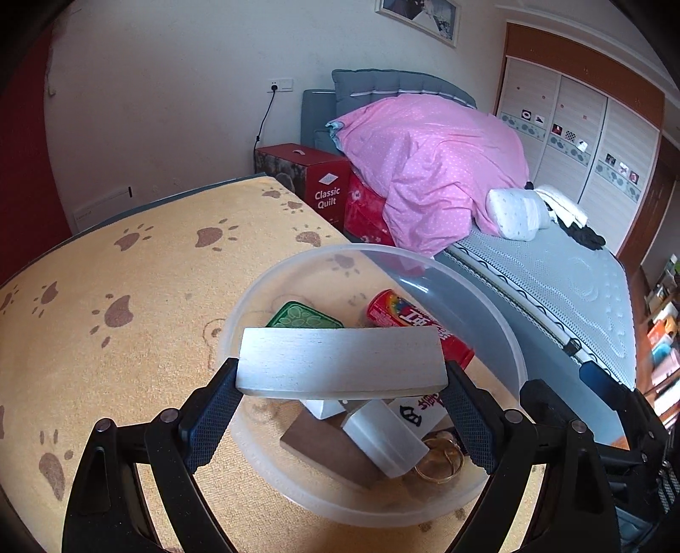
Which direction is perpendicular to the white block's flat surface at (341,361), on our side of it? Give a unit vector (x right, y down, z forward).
(0.00, -0.65, -0.76)
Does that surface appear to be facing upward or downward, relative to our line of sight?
upward
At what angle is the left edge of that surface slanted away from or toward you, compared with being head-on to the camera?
0°
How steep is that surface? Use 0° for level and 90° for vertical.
10°
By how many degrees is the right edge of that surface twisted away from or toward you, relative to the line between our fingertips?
1° toward me
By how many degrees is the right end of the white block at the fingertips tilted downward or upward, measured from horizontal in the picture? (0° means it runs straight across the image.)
0°
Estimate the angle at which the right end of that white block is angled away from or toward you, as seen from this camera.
0°
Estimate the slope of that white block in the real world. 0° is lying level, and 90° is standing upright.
6°
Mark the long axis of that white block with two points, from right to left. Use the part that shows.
(447,360) and (236,360)
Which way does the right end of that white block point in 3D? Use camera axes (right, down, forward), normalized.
(1.00, 0.00, -0.01)
